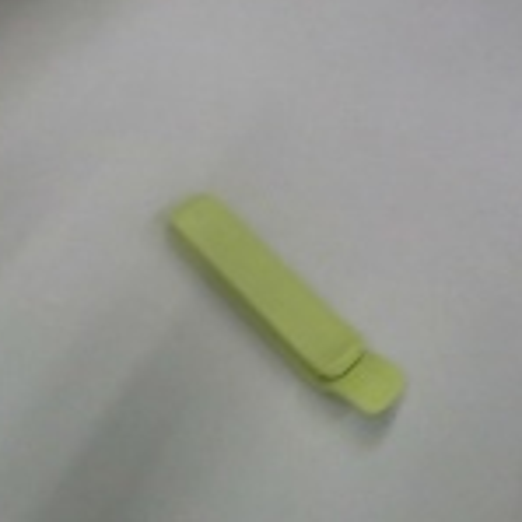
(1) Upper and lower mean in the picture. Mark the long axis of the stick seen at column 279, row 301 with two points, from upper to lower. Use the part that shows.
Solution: column 181, row 200 and column 387, row 411
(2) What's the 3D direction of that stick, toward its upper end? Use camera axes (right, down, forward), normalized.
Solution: x=-0.67, y=-0.67, z=0.32
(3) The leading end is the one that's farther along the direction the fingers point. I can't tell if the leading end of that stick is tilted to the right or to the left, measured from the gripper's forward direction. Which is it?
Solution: Left.
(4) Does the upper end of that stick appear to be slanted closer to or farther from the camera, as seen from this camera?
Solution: Farther.
